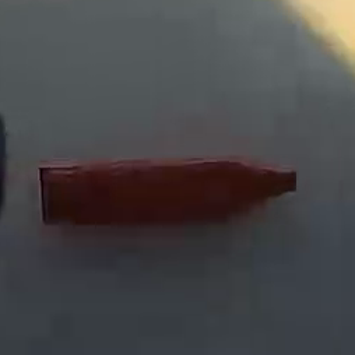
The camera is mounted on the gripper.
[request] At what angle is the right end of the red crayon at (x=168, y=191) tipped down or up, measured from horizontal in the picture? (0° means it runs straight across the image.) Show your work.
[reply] Ends: right (x=296, y=182); left (x=41, y=197)
Result: 3° up
